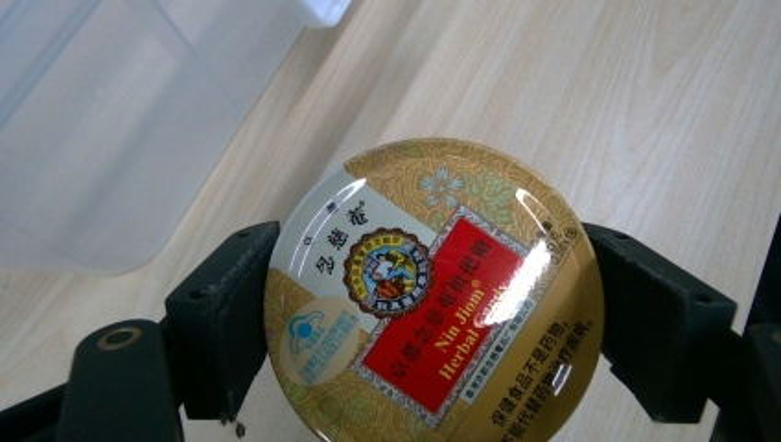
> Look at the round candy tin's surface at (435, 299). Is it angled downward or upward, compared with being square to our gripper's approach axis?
up
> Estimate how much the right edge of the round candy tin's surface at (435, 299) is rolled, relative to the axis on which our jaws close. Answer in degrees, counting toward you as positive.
1
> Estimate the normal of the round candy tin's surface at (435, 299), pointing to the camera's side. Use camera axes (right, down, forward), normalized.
x=-0.02, y=-0.08, z=-1.00
